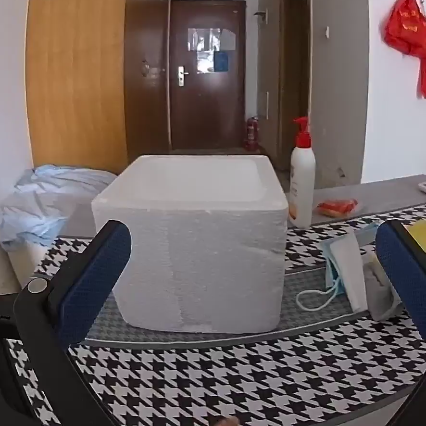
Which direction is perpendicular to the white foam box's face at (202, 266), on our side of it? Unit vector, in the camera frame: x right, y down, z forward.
[-0.05, 0.44, -0.89]
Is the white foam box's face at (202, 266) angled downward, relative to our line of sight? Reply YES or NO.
YES
